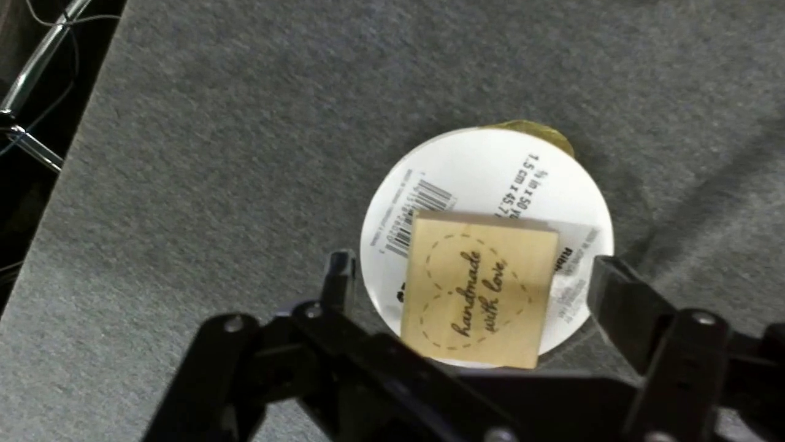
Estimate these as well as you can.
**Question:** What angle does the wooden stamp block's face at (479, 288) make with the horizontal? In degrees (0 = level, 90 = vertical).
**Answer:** 3°.

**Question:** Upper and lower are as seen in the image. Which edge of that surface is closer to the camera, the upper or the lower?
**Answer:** Upper.

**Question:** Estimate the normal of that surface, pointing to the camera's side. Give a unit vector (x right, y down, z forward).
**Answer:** [-0.10, 0.19, -0.98]

